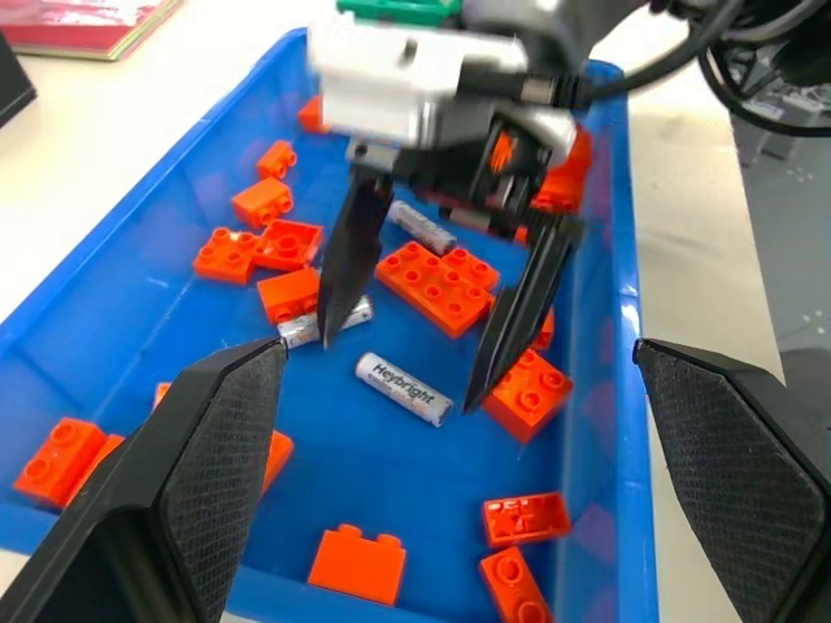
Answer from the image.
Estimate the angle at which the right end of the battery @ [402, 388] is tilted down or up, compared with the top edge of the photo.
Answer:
down by 32°
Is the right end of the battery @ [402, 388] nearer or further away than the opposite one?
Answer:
nearer
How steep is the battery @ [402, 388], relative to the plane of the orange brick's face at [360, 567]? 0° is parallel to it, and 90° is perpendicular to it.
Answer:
0°
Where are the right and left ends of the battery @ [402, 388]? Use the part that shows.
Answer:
[447, 416] and [359, 361]
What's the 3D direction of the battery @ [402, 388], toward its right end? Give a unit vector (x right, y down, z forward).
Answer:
x=0.82, y=0.46, z=-0.35
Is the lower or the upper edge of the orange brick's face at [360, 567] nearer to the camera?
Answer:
lower
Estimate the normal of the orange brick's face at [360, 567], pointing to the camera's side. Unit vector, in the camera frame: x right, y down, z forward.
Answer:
x=0.06, y=-0.66, z=-0.75
